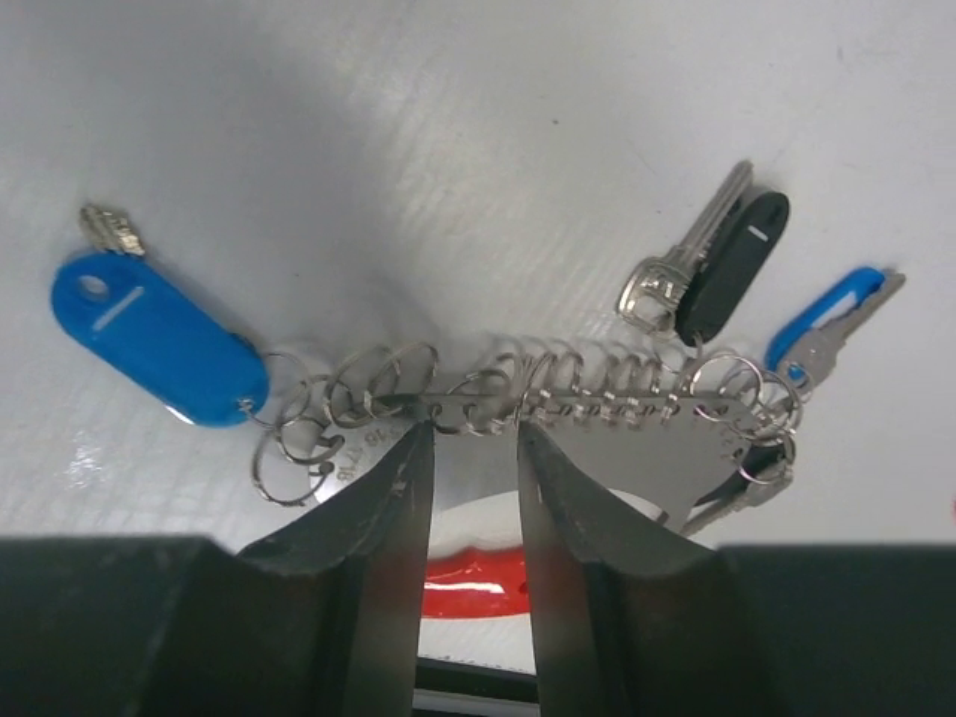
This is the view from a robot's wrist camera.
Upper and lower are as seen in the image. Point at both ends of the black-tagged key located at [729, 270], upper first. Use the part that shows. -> [779, 192] and [683, 342]
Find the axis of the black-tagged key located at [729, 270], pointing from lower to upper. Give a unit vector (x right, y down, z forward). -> (0.44, -0.85, -0.31)
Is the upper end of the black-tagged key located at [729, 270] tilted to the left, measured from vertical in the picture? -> No.
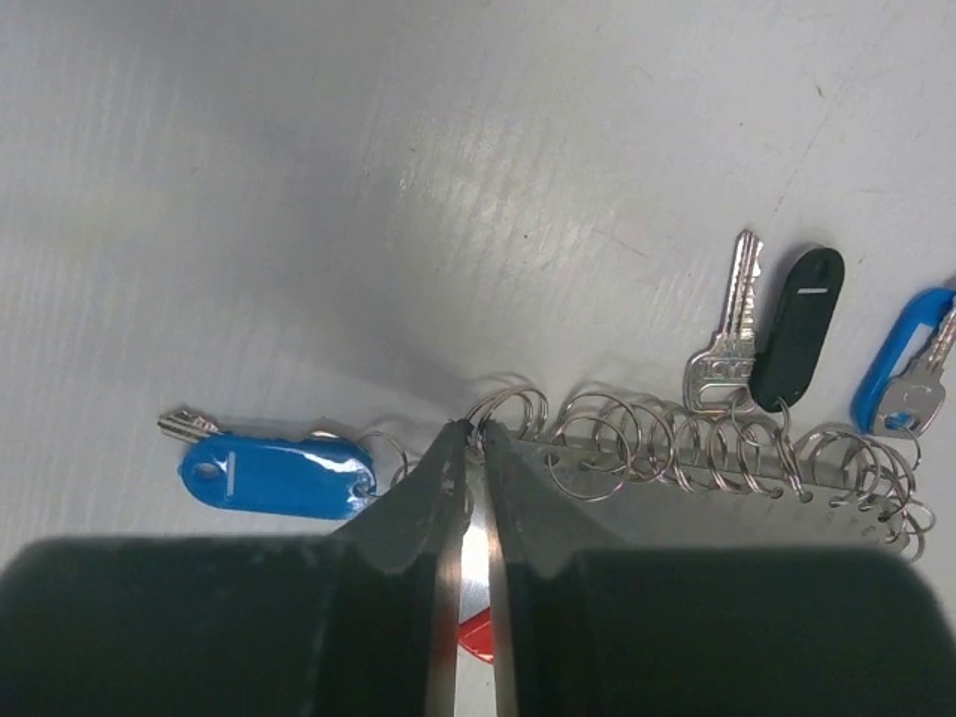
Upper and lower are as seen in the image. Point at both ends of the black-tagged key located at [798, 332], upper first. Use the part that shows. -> [827, 247] and [769, 411]
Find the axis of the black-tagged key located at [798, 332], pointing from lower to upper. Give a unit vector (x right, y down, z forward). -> (0.12, -0.92, -0.38)
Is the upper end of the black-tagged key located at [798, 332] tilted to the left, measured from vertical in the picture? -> No.
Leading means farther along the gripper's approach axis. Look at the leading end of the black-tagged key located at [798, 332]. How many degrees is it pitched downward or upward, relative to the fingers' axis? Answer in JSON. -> {"direction": "up", "degrees": 63}
